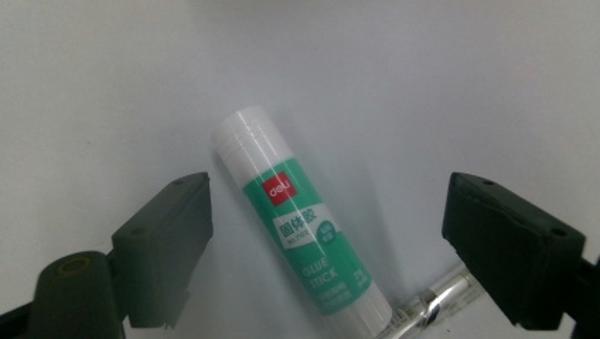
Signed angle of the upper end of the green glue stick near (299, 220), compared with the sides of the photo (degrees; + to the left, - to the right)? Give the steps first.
Ends: upper (233, 114); lower (372, 337)
Result: 32
